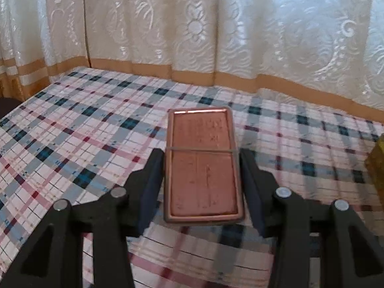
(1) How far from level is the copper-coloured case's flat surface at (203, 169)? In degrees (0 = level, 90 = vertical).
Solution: 17 degrees
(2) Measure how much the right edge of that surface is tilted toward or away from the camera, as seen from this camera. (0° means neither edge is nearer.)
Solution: toward the camera by 3 degrees
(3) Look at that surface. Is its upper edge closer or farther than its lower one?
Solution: farther
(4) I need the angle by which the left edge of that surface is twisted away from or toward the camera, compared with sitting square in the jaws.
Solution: away from the camera by 4 degrees
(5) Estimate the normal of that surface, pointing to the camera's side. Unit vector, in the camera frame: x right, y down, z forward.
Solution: x=-0.09, y=-0.51, z=-0.85
